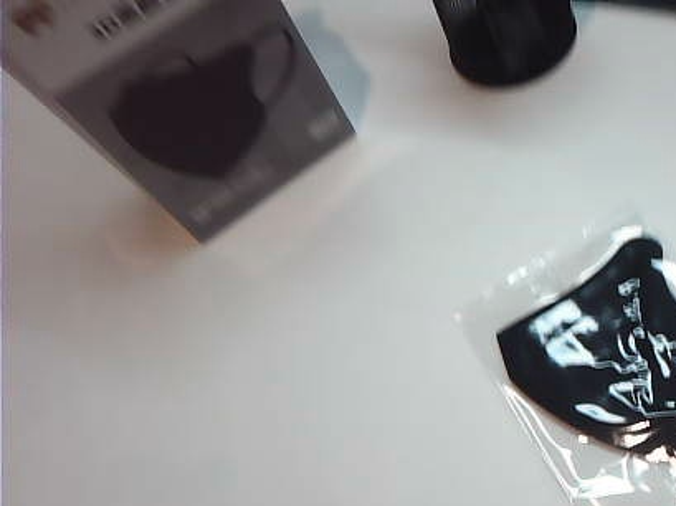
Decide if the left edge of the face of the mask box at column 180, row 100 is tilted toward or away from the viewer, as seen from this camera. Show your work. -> Normal (right, down, forward): [0.44, 0.57, -0.69]
Result: toward
